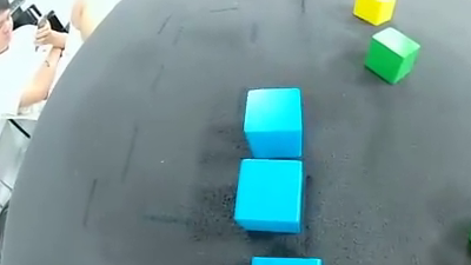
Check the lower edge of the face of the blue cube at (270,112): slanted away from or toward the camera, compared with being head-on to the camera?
Toward.
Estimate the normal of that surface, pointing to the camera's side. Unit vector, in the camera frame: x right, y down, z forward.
x=-0.23, y=-0.53, z=-0.81
